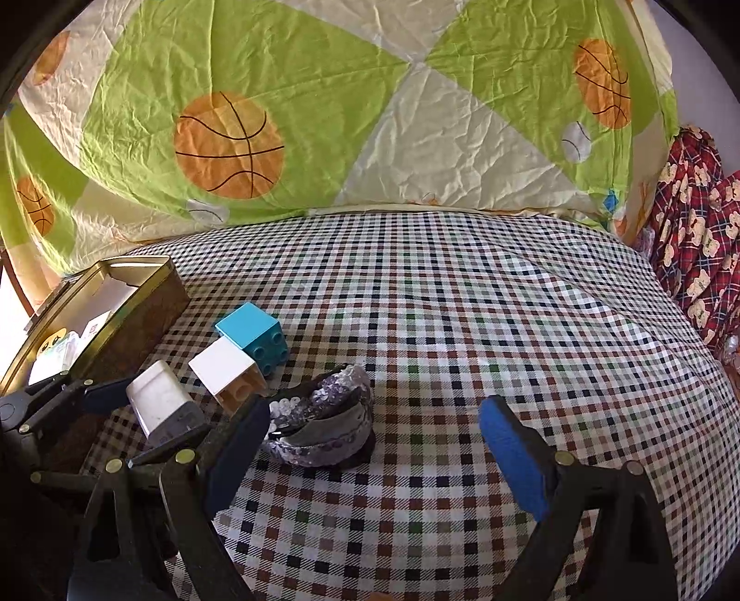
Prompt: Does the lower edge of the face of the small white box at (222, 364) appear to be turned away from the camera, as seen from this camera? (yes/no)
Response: No.

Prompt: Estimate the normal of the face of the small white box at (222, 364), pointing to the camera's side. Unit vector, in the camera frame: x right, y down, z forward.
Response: [-0.06, -0.79, -0.61]

